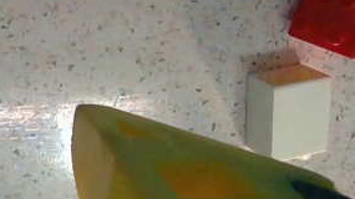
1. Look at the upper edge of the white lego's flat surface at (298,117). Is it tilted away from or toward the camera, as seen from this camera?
Toward.
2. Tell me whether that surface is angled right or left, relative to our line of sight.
Right.
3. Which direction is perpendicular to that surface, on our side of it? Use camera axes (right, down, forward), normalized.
[0.55, 0.38, -0.74]
